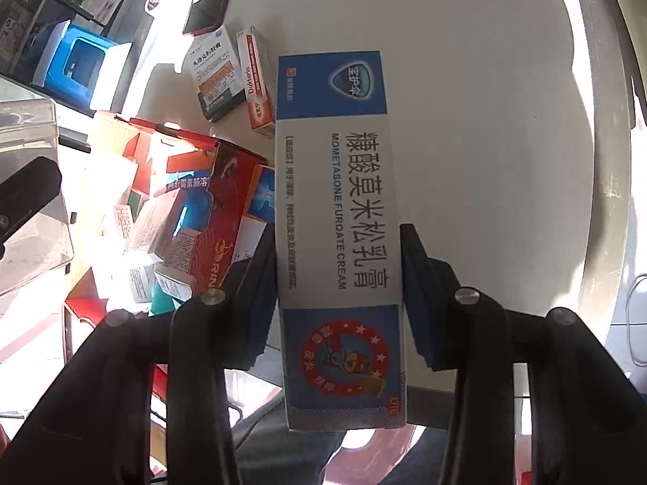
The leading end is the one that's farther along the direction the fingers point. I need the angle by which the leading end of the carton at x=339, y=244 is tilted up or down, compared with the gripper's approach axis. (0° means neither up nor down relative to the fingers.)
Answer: up by 54 degrees
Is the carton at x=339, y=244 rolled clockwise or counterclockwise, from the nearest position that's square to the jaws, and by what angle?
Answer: counterclockwise by 3 degrees
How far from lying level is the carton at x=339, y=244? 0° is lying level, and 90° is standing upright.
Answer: 6 degrees
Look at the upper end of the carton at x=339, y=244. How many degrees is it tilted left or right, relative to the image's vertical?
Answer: left by 2 degrees
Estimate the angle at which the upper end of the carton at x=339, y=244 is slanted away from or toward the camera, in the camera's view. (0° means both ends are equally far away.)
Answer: away by 6 degrees
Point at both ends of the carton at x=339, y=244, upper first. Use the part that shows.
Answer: x=331, y=53 and x=347, y=431
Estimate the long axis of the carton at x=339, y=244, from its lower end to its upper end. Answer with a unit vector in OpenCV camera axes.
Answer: [-0.03, -1.00, 0.09]
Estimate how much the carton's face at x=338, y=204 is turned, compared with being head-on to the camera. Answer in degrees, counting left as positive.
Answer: 2
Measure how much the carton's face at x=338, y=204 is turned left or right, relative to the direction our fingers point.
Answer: left by 3 degrees
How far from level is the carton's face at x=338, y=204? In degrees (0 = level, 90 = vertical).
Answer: 16 degrees
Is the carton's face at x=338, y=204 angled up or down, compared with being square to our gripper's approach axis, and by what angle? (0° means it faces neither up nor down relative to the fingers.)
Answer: up by 35 degrees
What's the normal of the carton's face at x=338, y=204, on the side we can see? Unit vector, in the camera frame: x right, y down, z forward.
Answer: [-0.09, -0.06, -0.99]
